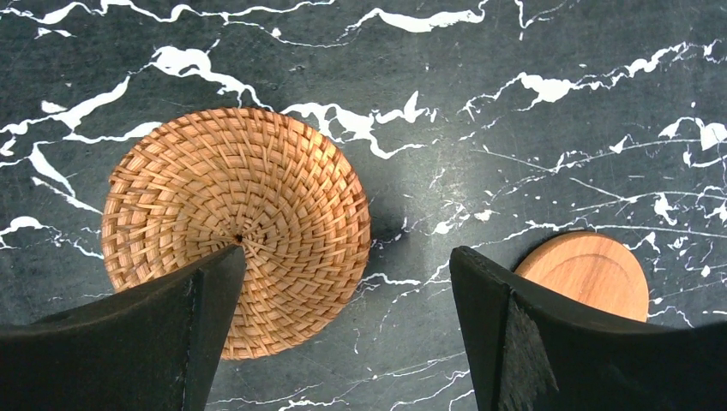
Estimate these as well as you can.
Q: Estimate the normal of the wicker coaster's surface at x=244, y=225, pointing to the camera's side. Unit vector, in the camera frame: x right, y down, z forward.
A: (0.16, 0.16, -0.97)
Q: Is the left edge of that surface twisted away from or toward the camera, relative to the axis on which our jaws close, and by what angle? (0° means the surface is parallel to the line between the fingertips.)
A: Toward the camera by 8°
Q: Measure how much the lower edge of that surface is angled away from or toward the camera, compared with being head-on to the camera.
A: Away from the camera by 13°
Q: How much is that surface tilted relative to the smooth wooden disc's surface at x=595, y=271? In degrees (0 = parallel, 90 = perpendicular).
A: 3°
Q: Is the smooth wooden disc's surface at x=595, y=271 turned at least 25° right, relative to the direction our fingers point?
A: No
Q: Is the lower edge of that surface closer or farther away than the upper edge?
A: Farther away
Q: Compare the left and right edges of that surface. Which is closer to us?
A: The left edge
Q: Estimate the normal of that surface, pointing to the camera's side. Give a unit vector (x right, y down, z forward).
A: (0.21, 0.18, -0.96)
